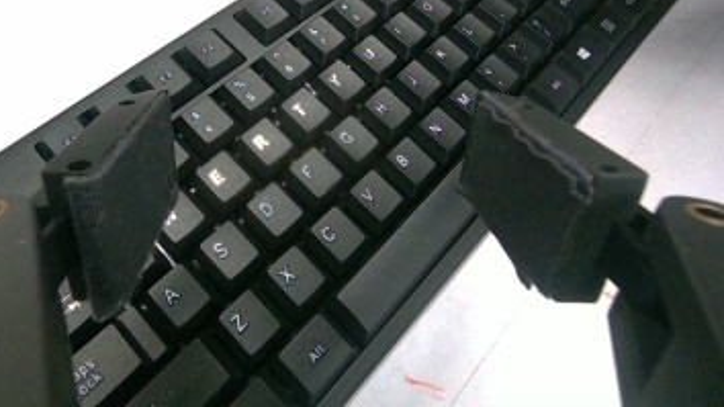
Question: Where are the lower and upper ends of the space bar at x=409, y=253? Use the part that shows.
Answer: x=343, y=325 and x=475, y=180

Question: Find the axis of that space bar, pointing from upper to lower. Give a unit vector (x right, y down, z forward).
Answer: [-0.65, 0.63, -0.43]

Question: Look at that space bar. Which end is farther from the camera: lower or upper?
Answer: the upper end

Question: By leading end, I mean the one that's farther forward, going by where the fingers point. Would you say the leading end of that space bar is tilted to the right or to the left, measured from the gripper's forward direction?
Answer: right

